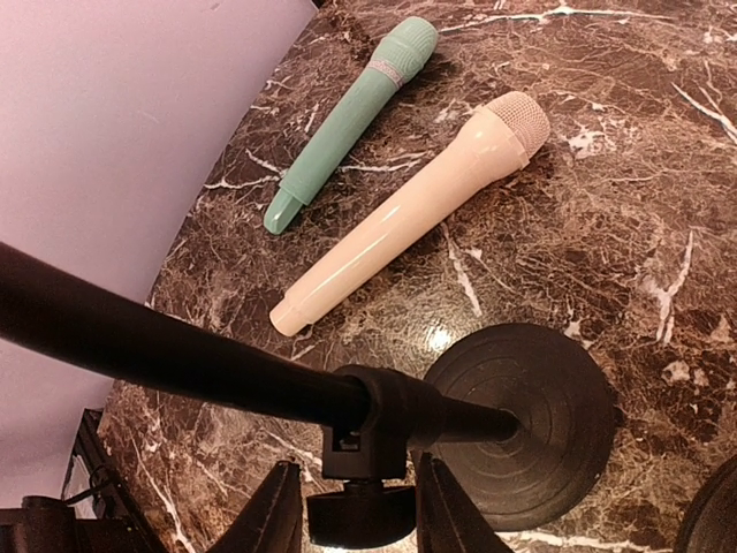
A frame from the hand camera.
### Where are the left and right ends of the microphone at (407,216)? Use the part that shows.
(278,329) and (538,105)

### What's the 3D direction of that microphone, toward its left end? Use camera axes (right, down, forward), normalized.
[-0.73, 0.62, 0.28]

